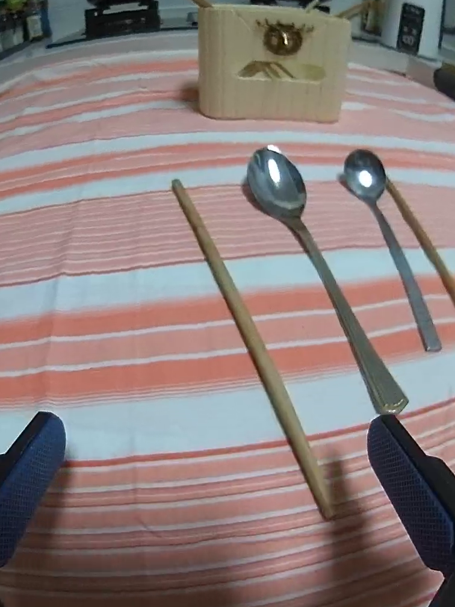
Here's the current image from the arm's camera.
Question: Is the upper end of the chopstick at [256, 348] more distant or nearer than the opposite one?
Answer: More distant

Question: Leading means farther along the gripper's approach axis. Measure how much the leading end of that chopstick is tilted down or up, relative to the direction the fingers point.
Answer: Up by 35°

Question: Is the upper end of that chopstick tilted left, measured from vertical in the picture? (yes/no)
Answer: Yes

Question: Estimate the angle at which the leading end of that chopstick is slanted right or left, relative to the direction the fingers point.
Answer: Left by 21°

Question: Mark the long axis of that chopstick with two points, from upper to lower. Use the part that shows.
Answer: [175, 179] and [332, 517]

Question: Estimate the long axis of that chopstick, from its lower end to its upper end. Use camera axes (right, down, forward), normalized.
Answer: (-0.33, -0.72, 0.61)

